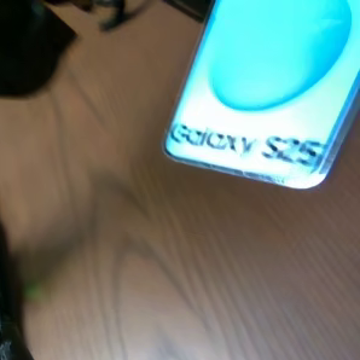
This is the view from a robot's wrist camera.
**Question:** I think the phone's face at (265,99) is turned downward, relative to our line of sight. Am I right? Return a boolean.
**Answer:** False

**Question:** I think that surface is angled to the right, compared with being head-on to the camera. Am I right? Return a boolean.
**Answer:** False

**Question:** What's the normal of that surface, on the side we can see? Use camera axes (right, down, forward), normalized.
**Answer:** (-0.56, -0.20, -0.81)

